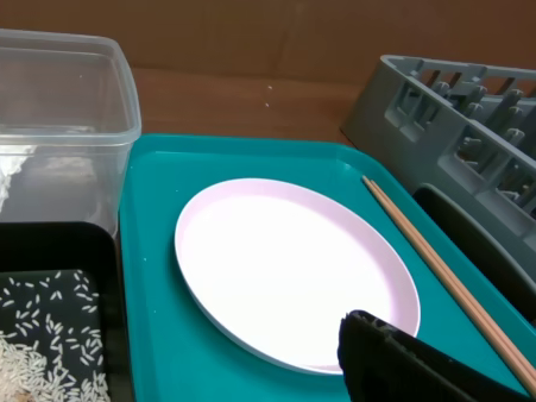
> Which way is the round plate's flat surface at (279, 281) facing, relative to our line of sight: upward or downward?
upward
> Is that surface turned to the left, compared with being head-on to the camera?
no
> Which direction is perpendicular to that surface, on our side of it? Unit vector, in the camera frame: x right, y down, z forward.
x=0.32, y=-0.72, z=-0.62
